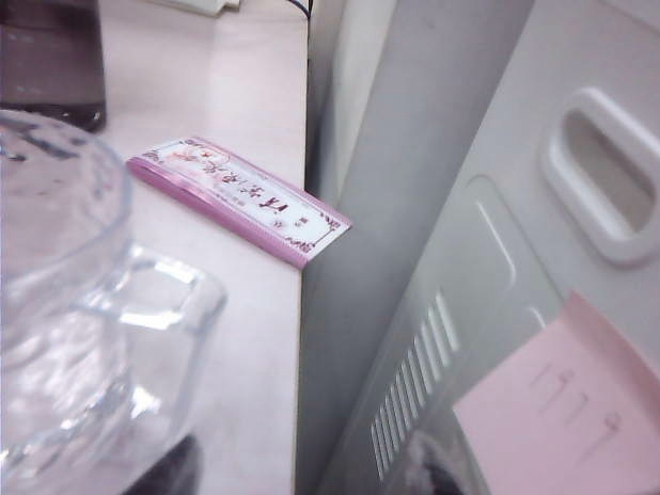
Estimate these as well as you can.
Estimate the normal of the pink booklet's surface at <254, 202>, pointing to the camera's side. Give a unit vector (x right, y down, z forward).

[0.25, -0.75, -0.61]

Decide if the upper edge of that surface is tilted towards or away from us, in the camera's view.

Away.

